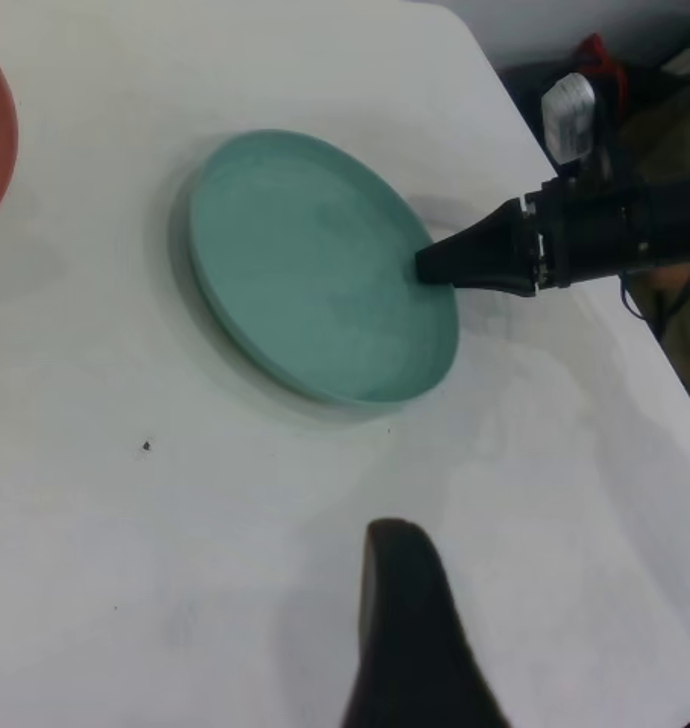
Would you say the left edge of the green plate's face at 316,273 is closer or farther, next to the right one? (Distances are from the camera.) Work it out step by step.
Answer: Normal (right, down, forward): (0.58, -0.44, -0.68)
Result: closer
